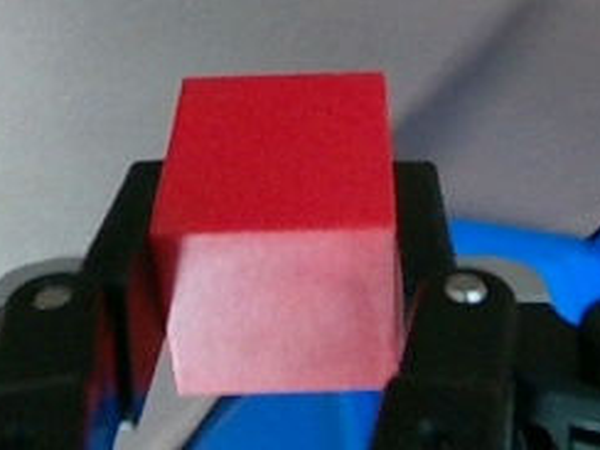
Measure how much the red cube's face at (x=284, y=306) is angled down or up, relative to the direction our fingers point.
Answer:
16 degrees down.
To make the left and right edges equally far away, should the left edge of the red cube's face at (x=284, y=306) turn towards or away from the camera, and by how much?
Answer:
Turn it 6 degrees towards the camera.
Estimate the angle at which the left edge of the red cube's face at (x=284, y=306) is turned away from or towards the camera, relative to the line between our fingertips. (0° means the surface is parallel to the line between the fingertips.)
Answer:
2 degrees away.
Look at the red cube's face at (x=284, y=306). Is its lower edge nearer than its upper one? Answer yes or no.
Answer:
No.
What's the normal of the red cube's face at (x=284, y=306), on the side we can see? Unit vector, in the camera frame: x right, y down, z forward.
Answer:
[-0.06, 0.69, -0.73]
